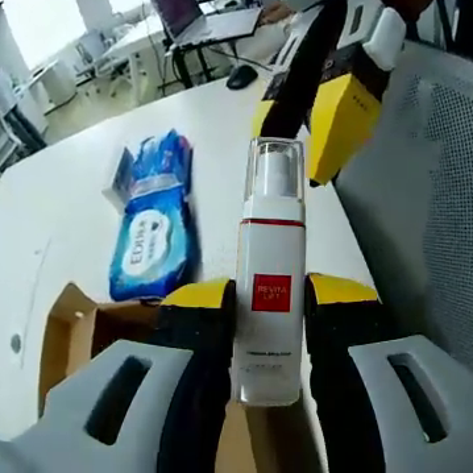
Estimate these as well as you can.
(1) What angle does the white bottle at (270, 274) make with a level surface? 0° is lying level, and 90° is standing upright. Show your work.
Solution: Ends: upper (278, 139); lower (261, 406)
Axis, lower to upper (right, down, forward): (0.10, -0.97, 0.21)
Up: (-0.30, -0.52, -0.80)
Result: 18 deg
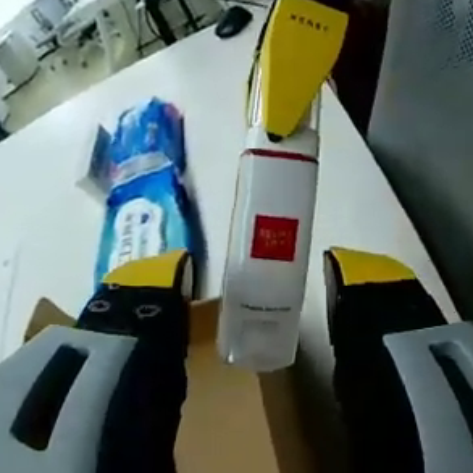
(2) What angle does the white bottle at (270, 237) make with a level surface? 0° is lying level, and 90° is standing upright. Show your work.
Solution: Ends: lower (250, 370); upper (288, 101)
Axis, upper to lower (right, down, forward): (-0.14, 0.99, 0.09)
Up: (-0.40, -0.44, -0.80)
Result: 27 deg
